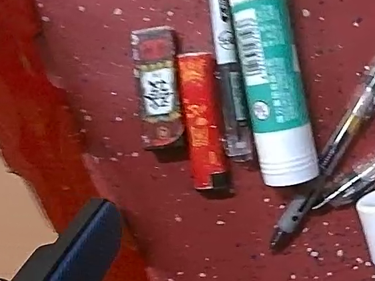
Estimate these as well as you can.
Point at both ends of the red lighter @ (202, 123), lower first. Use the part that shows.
(210, 193) and (195, 52)
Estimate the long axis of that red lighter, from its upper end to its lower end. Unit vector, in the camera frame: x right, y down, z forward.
[0.11, 0.99, 0.13]
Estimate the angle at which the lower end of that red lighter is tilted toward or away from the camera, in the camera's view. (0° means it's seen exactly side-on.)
away by 6 degrees
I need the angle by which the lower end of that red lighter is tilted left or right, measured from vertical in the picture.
right by 6 degrees
